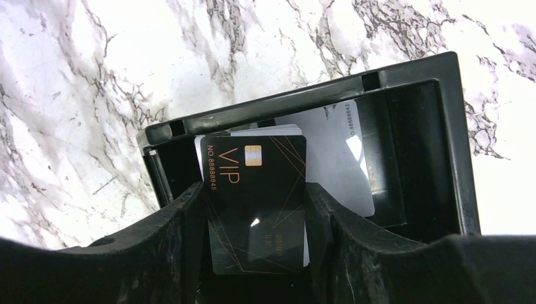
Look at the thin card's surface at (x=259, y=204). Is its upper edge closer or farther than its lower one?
closer
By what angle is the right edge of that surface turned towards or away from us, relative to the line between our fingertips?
0 degrees
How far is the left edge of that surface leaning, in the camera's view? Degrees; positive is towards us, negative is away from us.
-1
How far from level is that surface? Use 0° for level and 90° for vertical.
10 degrees
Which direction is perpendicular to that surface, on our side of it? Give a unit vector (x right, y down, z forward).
x=0.01, y=0.26, z=-0.96
